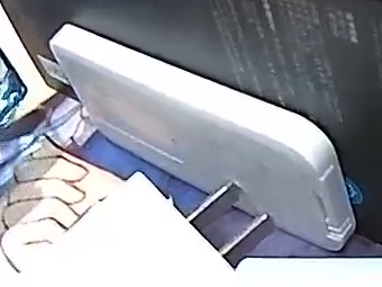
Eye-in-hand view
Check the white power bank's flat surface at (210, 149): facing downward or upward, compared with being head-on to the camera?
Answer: Down.
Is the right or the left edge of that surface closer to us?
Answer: Right.
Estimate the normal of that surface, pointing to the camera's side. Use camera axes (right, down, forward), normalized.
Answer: (-0.63, 0.69, -0.37)
